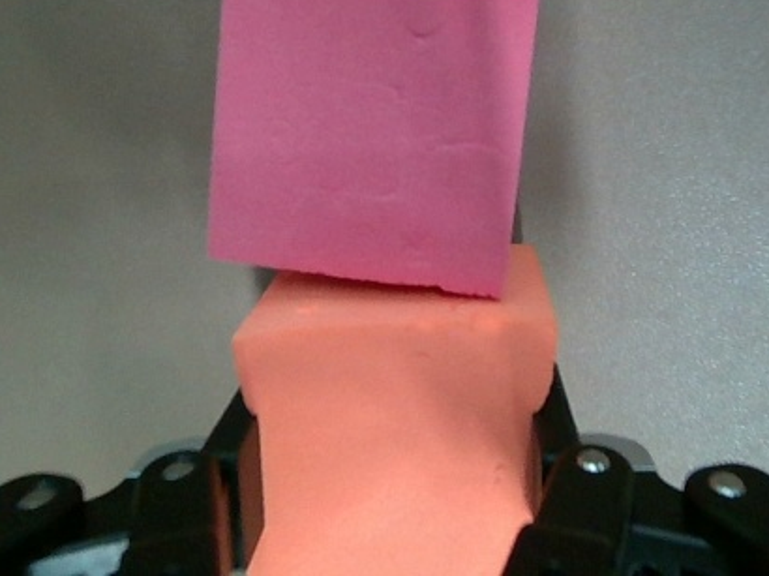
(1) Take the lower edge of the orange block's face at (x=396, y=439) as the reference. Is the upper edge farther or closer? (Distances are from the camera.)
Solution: closer
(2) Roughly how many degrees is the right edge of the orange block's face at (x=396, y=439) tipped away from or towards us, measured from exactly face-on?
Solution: 3° towards us
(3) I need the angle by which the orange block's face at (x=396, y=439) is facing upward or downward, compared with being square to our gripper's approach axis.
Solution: 1° downward
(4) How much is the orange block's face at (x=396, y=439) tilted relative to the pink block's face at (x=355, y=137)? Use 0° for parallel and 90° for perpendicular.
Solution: 7°
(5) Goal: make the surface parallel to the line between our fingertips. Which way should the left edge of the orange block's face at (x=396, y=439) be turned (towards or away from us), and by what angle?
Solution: turn it 1° away from us
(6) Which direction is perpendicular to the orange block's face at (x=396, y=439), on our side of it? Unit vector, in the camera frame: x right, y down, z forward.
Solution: x=-0.07, y=0.34, z=-0.94
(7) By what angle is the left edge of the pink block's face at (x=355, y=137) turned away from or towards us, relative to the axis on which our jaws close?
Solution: 6° away from us
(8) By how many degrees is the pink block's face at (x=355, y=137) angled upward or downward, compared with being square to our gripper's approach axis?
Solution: 1° downward
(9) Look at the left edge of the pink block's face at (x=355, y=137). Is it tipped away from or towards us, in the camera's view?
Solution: away from us
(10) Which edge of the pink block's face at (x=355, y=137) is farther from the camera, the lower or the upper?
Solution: the lower edge
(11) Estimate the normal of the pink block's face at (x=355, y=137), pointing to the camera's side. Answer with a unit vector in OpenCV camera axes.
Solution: x=-0.19, y=0.34, z=-0.92
